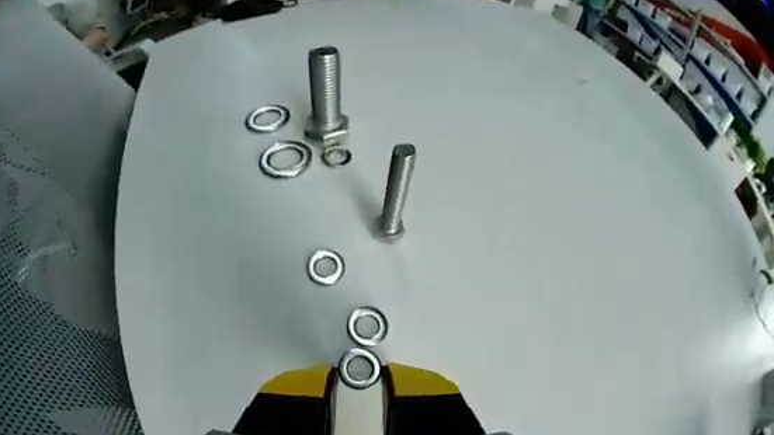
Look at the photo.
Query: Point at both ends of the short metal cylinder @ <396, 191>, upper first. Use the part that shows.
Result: <405, 143> and <387, 239>
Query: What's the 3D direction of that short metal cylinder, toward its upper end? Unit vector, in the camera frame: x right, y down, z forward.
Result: (0.10, -0.57, -0.82)
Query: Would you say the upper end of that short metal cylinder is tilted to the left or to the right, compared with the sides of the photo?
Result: Right.
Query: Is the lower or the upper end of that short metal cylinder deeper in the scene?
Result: Lower.
